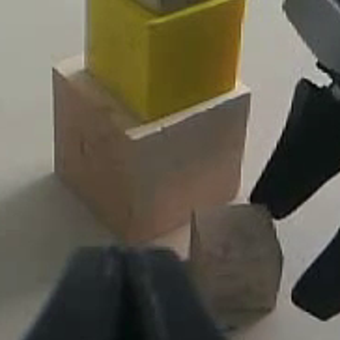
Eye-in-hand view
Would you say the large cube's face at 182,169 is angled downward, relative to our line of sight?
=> yep
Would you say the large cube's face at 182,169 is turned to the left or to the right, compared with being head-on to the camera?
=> right
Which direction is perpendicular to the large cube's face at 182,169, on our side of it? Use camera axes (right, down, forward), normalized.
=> [0.60, 0.53, -0.60]
